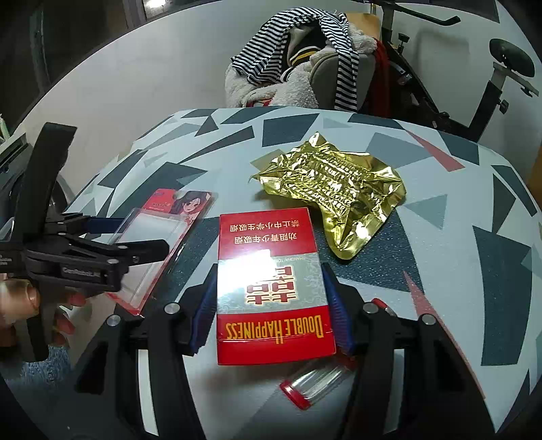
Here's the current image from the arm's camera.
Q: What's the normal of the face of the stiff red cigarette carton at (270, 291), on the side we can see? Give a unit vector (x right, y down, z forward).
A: x=-0.03, y=-0.60, z=-0.80
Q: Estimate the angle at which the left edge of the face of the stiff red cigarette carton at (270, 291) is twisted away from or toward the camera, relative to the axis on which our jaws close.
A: 2° away
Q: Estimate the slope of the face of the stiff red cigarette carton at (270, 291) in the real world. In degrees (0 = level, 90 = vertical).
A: 10°
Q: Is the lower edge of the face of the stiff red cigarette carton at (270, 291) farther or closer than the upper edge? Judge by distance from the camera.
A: closer
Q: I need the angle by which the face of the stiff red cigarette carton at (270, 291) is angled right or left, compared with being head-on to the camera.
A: 2° left
